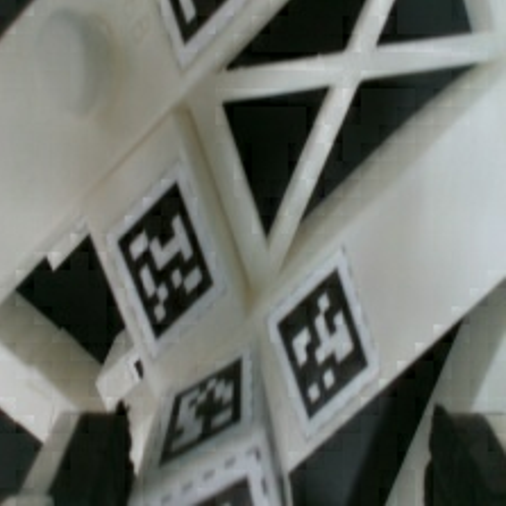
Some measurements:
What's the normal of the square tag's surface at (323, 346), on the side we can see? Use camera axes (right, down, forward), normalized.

[-0.03, 0.22, -0.98]

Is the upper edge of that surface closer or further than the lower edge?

Closer.

